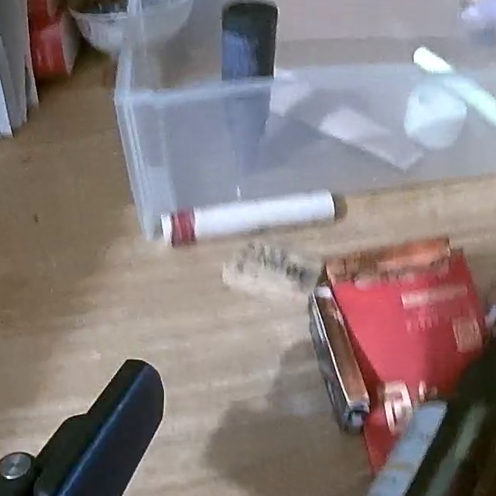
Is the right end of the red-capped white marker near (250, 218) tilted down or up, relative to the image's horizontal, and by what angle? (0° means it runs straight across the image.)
Up by 9°
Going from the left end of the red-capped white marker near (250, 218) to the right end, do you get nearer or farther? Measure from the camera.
Farther
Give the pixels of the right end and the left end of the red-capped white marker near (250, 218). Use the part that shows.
(343, 204) and (158, 232)
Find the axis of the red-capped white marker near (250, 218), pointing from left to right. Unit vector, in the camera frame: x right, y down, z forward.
(0.98, -0.16, 0.12)
